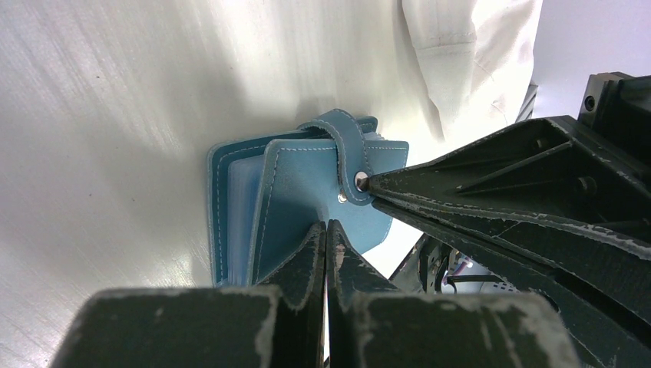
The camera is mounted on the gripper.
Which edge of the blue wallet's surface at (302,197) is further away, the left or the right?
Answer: right
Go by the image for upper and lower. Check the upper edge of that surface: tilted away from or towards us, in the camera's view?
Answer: towards
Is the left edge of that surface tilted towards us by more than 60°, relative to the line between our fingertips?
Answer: no
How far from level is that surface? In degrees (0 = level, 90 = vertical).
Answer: 2°
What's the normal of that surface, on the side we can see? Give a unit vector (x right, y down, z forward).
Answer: [0.75, 0.31, -0.59]
